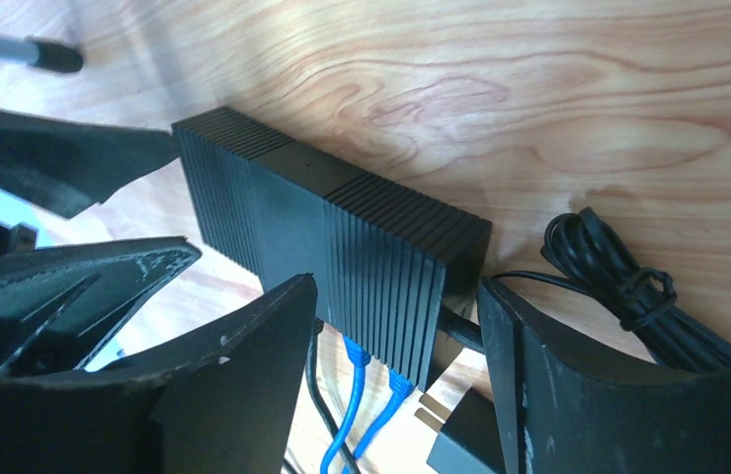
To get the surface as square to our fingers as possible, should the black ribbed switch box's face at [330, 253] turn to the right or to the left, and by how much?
turn it 36 deg right
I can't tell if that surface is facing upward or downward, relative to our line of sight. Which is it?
down
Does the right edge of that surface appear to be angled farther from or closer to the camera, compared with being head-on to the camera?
closer
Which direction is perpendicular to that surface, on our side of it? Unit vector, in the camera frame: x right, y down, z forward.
(-0.65, 0.42, -0.63)
